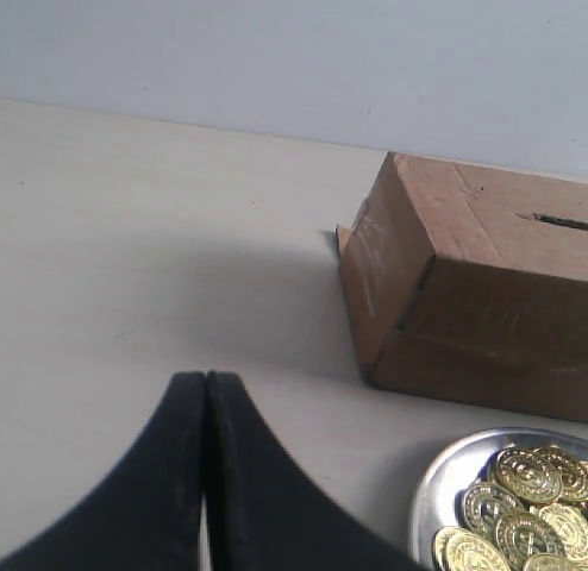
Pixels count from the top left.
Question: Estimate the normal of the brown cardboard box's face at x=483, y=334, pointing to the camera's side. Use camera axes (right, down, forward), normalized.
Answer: x=0.07, y=0.62, z=-0.78

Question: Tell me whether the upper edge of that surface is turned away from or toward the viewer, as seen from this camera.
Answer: toward the viewer

